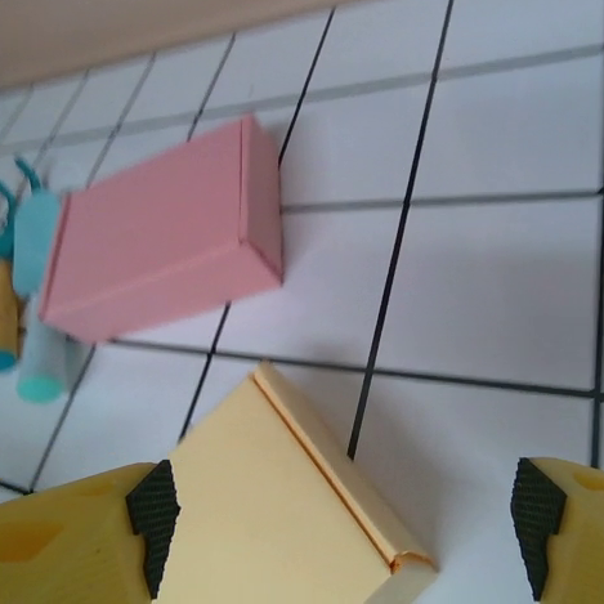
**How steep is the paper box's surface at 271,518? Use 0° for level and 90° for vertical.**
1 deg.

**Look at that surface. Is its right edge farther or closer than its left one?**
Closer.

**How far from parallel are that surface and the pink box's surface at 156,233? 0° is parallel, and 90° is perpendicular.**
0 deg.

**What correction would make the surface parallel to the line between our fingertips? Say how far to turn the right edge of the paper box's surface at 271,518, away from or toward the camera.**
Turn it away from the camera by 23 deg.

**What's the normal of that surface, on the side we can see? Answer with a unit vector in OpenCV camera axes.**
x=-0.45, y=-0.44, z=-0.78

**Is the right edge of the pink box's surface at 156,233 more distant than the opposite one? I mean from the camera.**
No.

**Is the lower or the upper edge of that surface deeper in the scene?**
Upper.

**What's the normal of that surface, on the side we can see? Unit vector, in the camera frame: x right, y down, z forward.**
x=-0.45, y=-0.43, z=-0.78

